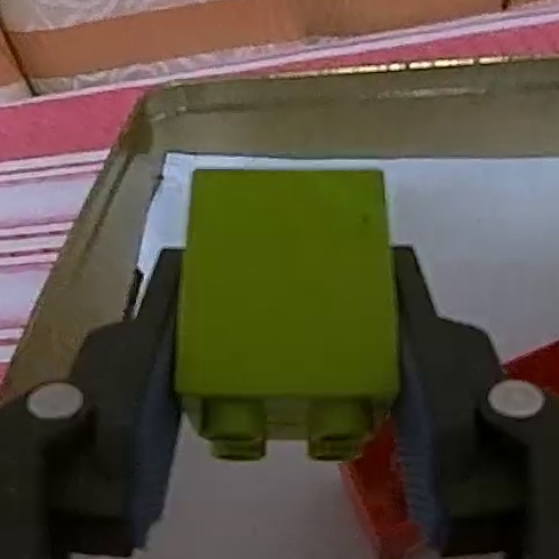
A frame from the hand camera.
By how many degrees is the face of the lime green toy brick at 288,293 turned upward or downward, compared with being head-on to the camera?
Up by 23°.

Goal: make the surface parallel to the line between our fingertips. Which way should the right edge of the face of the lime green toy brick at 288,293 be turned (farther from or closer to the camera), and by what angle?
Turn it farther from the camera by 3°.

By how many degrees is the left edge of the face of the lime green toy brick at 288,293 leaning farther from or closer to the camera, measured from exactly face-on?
Farther by 2°.

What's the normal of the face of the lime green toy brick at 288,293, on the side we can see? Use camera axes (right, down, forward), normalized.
[-0.04, -0.41, -0.91]

